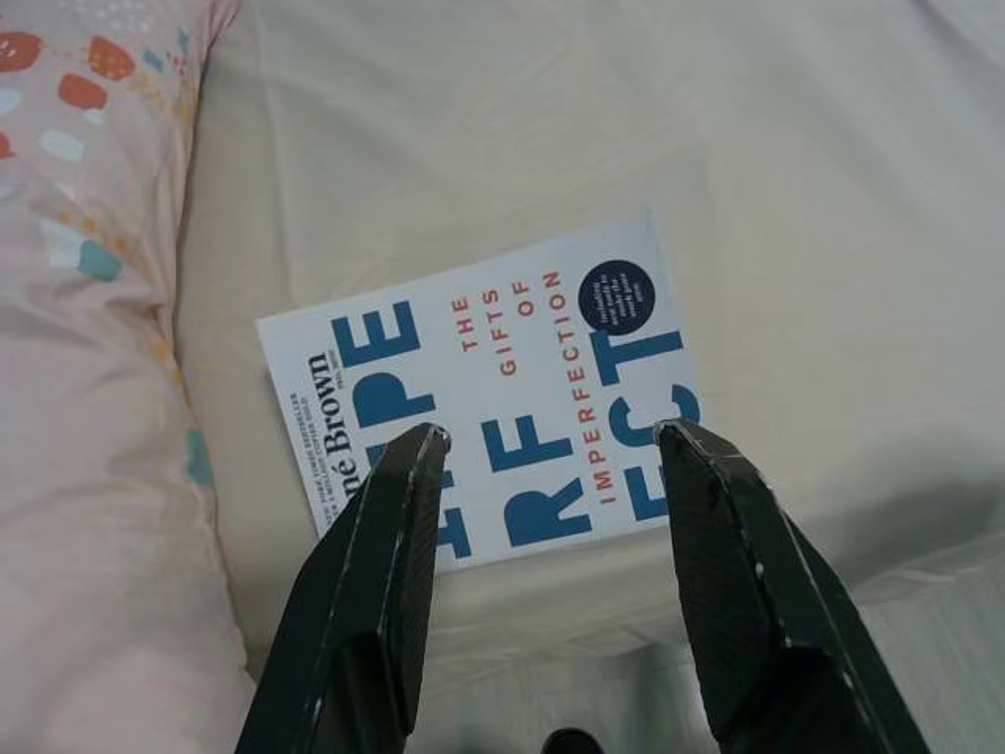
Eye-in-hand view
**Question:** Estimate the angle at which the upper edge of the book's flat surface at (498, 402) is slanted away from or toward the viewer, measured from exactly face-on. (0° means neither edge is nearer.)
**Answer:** Toward by 2 deg

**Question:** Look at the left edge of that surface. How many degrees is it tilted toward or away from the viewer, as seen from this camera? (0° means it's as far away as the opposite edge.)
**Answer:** Away by 6 deg

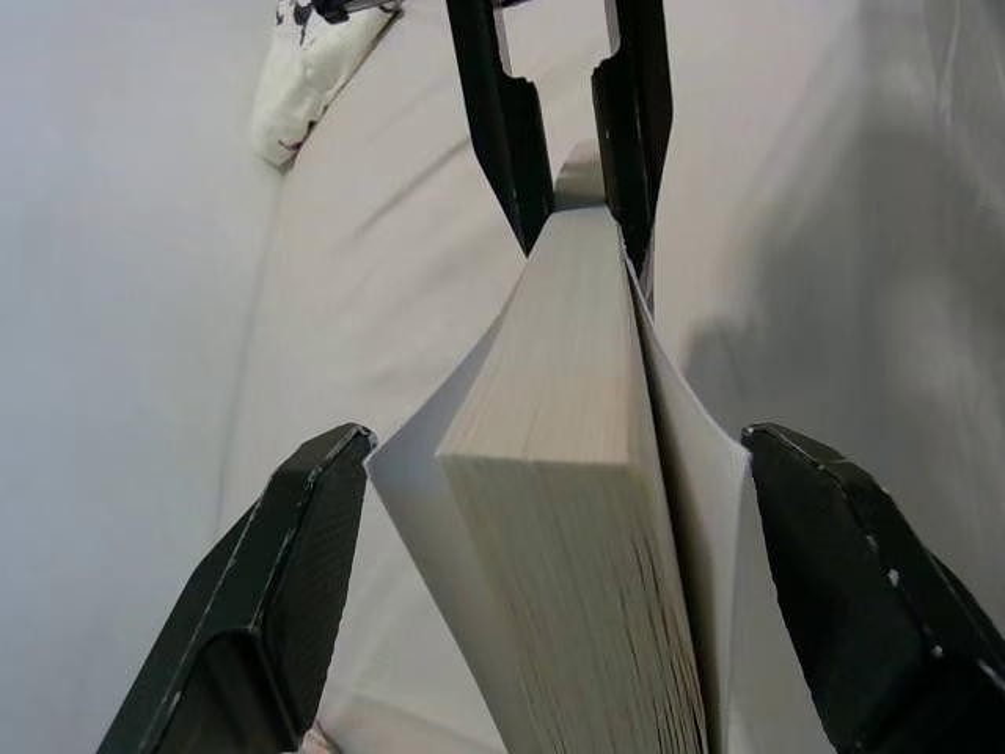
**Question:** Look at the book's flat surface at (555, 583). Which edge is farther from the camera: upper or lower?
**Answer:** Lower

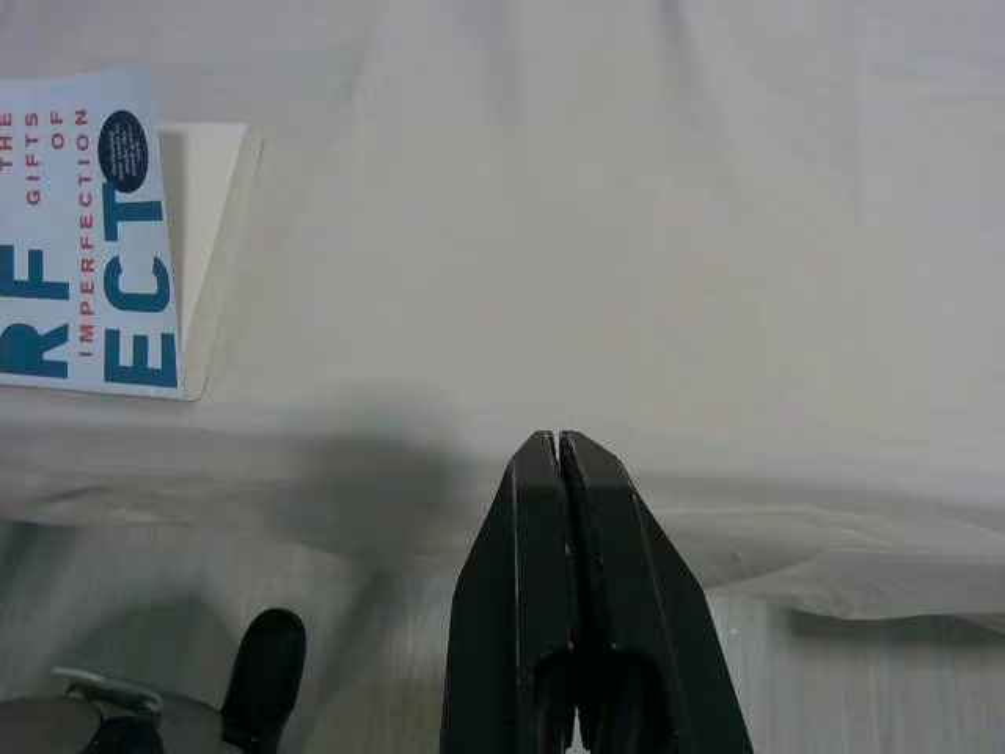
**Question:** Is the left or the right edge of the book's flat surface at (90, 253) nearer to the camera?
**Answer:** Right

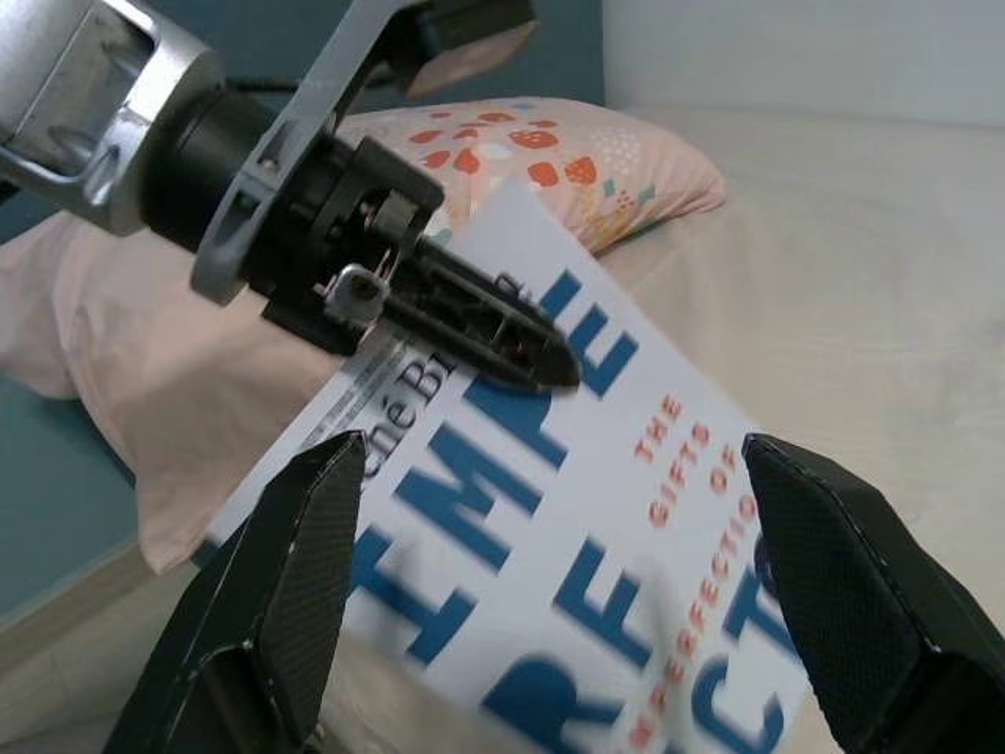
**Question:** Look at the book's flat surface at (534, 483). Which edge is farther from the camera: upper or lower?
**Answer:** Upper

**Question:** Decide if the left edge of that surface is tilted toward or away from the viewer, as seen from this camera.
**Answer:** Toward

